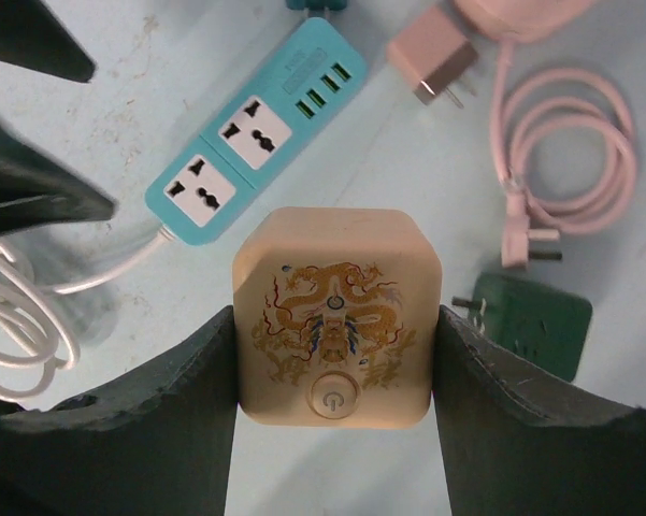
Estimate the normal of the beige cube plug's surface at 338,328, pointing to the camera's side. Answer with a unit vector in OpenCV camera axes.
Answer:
(-0.04, 0.25, -0.97)
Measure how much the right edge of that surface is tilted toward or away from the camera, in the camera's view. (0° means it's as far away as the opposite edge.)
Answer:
Toward the camera by 1°.
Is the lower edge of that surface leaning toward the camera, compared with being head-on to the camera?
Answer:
No.
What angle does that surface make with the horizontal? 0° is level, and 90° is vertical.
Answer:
8°.
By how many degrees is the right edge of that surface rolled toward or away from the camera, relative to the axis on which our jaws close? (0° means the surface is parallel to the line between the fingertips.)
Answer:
0°.
